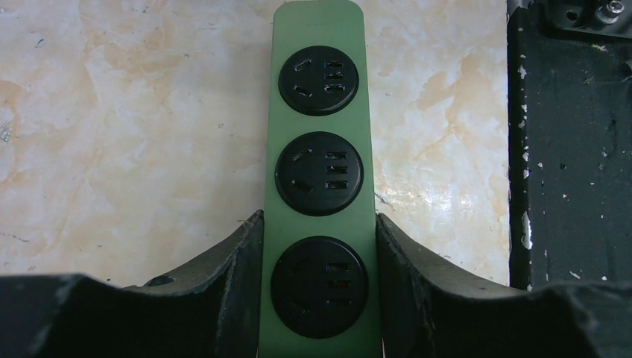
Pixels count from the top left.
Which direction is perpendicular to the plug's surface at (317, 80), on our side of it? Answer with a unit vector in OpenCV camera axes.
[-0.02, -0.29, -0.96]
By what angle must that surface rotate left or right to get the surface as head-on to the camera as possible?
turn it right by 1 deg
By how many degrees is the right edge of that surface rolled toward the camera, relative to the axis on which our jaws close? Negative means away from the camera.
1
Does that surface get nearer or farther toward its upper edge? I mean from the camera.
farther
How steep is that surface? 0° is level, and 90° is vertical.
3 deg
